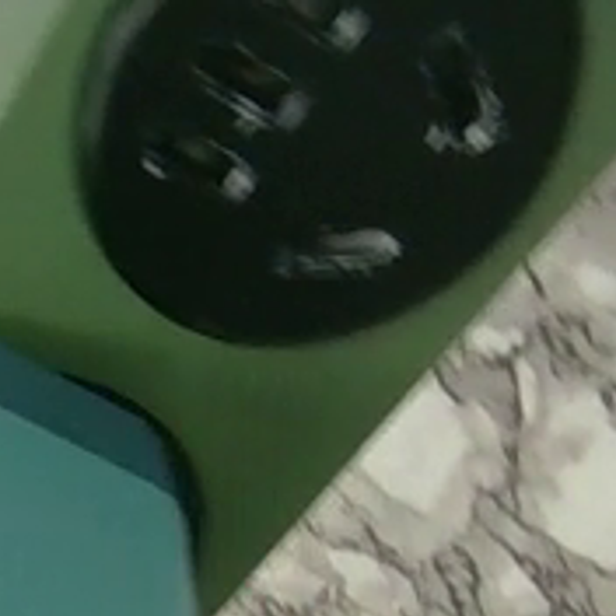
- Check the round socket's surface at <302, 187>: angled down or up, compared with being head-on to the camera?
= Down.
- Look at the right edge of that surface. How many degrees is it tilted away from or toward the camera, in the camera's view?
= 7 degrees away.
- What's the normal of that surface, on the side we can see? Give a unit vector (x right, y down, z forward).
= (0.12, 0.46, -0.88)
